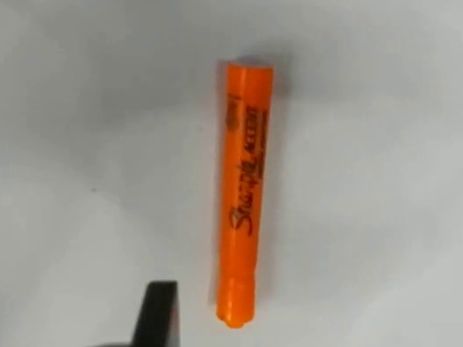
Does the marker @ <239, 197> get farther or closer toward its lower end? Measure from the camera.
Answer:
farther
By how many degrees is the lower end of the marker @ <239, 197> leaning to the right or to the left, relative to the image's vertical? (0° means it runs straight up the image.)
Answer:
4 degrees left
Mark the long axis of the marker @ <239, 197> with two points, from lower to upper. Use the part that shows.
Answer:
<231, 328> and <248, 63>
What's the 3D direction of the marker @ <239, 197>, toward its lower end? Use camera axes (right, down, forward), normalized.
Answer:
[-0.06, 0.94, 0.33]
